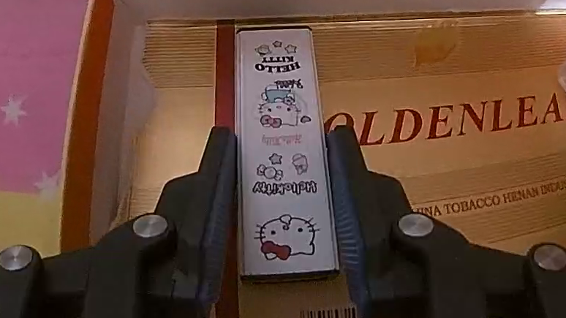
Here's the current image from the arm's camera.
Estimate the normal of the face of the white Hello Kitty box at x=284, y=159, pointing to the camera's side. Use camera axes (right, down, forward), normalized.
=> x=0.05, y=-0.34, z=-0.94
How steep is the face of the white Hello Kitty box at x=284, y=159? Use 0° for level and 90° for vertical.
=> 4 degrees
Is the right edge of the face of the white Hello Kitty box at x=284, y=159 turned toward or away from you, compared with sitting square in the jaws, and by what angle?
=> away by 2 degrees
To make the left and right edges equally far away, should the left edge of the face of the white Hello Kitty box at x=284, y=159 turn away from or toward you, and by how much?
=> turn it away from me by 3 degrees
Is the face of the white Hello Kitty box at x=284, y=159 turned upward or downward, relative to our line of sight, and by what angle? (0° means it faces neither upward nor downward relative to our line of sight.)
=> up by 20 degrees
